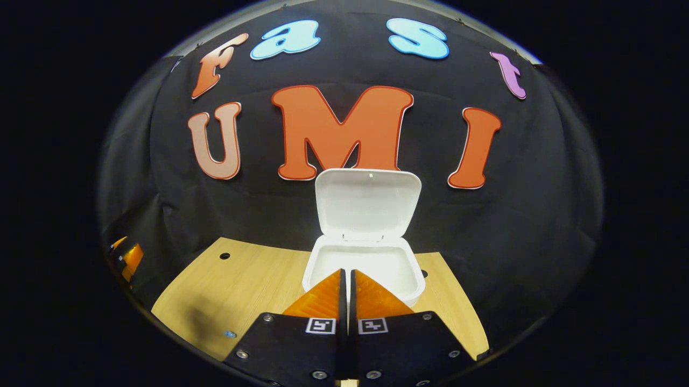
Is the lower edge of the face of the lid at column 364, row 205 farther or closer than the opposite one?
Farther.

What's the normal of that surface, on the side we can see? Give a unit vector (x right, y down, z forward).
x=-0.06, y=0.43, z=-0.90

